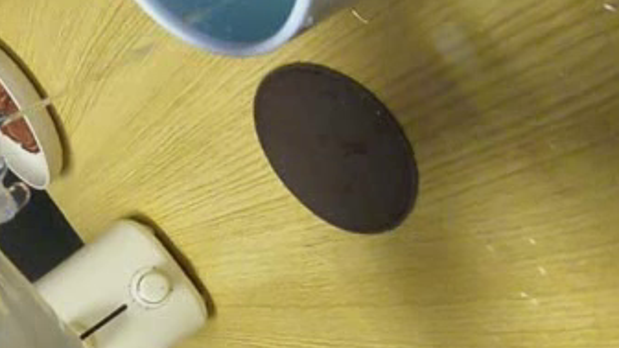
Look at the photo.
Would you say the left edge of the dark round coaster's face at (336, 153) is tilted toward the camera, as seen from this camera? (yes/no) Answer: no
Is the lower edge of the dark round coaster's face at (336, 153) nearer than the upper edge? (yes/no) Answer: no
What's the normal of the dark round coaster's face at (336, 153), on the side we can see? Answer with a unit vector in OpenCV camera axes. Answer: [-0.62, 0.49, -0.61]
